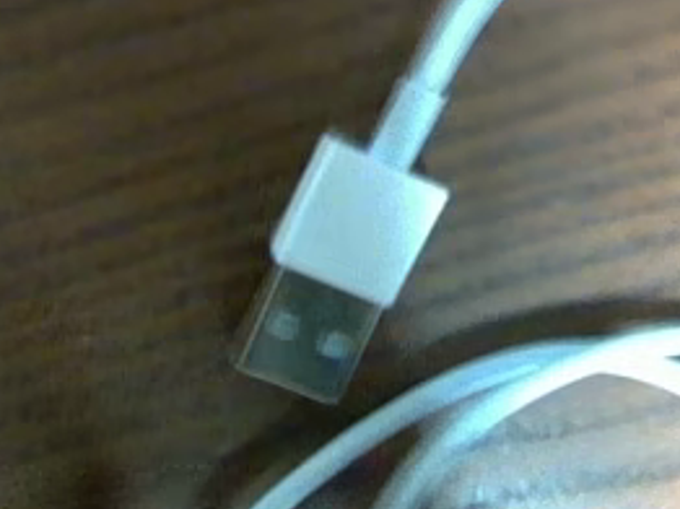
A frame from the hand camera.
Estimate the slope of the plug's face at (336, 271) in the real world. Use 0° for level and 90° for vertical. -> 1 degree
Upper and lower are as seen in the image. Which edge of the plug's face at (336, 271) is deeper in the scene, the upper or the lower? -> lower
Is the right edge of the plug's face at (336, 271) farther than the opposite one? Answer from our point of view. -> yes
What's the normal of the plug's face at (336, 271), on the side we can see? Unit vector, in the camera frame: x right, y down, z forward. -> [0.19, 0.23, -0.95]
